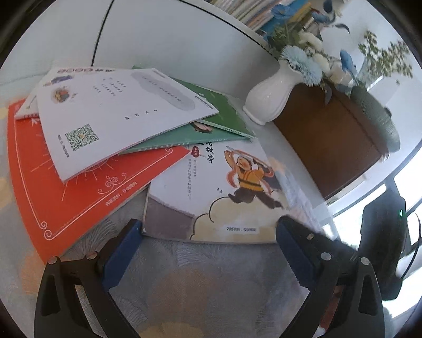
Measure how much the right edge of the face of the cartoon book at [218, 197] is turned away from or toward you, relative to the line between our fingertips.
Away from me by 27 degrees.
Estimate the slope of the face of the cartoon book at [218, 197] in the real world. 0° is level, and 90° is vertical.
1 degree.
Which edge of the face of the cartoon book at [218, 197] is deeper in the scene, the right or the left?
The right edge.
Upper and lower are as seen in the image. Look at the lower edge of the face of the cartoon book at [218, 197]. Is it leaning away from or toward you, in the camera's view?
Toward me.
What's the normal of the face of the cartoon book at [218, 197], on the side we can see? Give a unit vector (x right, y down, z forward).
(0.48, -0.57, -0.67)
